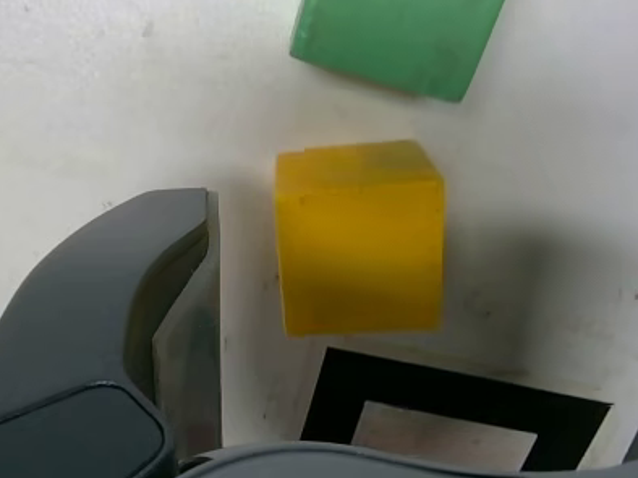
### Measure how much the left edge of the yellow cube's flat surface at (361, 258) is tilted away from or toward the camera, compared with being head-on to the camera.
5° toward.

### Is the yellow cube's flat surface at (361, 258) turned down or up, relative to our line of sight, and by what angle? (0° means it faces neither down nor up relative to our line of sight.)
24° down.

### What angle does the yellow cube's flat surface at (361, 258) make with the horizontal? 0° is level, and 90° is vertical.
2°.

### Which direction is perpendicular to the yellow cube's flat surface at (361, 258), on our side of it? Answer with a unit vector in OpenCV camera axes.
[0.02, 0.38, -0.92]

